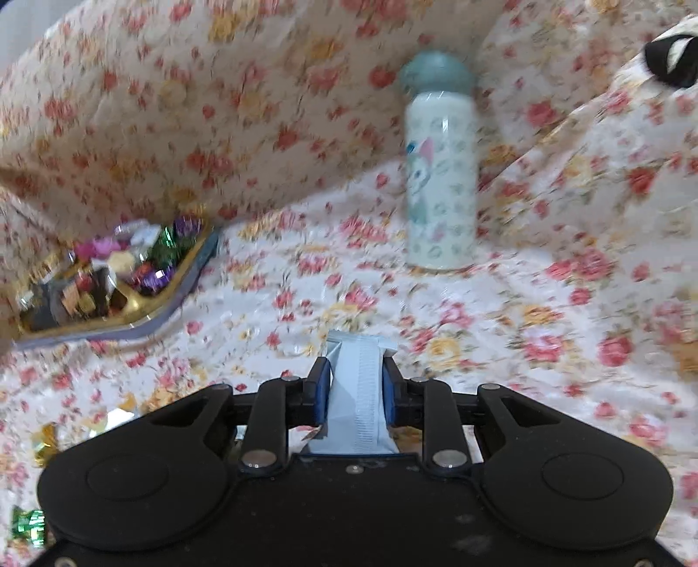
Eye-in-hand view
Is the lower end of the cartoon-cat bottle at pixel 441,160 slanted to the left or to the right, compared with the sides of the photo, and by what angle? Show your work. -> Ends: lower 440,270; upper 434,51
Result: right by 2°
